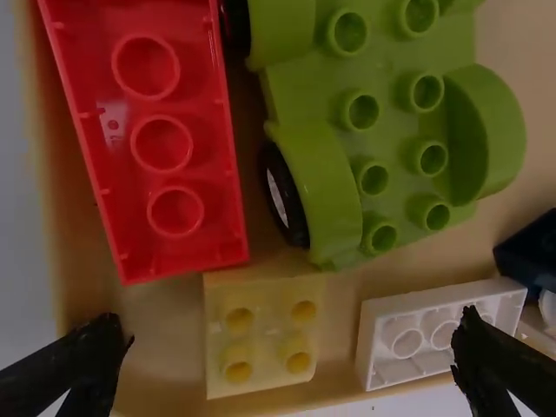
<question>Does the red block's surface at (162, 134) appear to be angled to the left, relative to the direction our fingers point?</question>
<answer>no</answer>
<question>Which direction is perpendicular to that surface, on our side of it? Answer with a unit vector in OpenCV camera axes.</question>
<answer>x=0.17, y=0.30, z=-0.94</answer>
